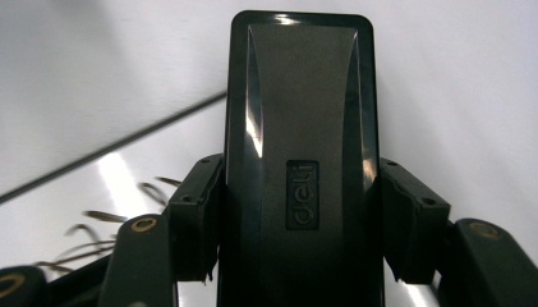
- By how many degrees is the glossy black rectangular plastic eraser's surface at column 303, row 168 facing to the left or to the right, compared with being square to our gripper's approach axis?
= Left by 2°.
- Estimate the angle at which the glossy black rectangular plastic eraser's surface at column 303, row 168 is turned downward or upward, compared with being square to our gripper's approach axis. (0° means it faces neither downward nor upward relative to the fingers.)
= Up by 26°.
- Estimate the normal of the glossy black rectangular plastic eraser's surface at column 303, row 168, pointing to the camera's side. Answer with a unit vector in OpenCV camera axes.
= x=-0.01, y=-0.15, z=-0.99
